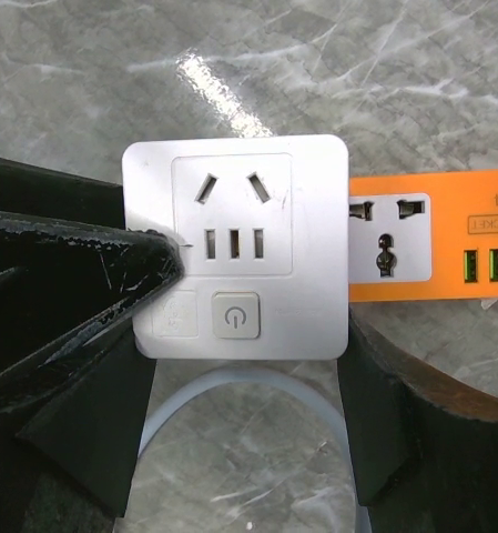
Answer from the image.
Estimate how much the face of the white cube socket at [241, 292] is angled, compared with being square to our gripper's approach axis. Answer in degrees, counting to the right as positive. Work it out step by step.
Normal (right, down, forward): x=-0.12, y=0.12, z=-0.98
Fingers: x=0.02, y=-0.77, z=0.64
Result: -7
